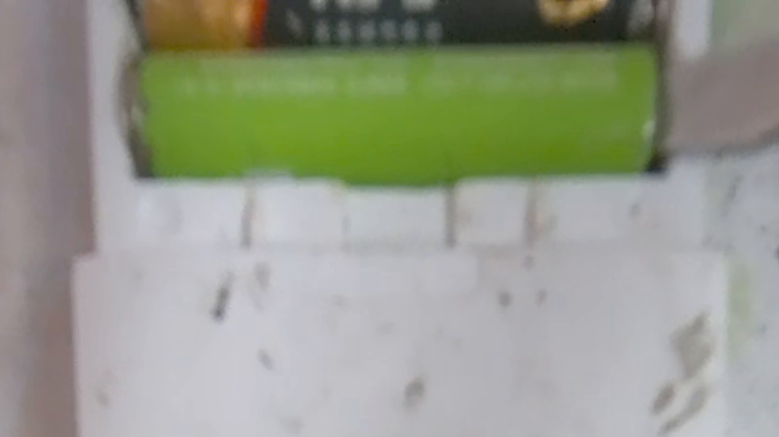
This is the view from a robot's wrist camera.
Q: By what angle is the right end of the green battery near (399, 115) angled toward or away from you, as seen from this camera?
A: 0°
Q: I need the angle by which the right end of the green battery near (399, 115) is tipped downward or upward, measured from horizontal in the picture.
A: 0°
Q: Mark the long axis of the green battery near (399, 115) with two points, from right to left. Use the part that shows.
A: (659, 115) and (137, 116)
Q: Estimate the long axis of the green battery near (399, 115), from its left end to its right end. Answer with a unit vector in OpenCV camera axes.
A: (1.00, -0.01, -0.01)
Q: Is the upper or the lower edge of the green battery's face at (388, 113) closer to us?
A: the lower edge
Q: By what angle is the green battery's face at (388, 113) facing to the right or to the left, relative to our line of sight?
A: to the left by 1°
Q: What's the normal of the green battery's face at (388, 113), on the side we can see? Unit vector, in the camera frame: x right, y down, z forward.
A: (-0.02, -0.36, -0.93)
